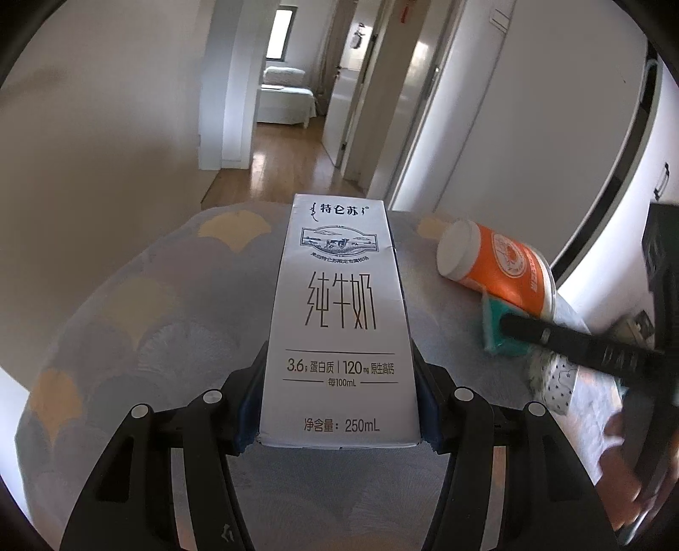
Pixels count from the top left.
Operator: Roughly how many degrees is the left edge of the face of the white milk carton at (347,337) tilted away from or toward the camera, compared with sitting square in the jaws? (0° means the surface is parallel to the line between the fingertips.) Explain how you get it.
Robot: Normal (right, down, forward): x=0.07, y=-0.62, z=-0.78
Line between the fingertips: x=1.00, y=0.01, z=0.01
Result: 3° toward
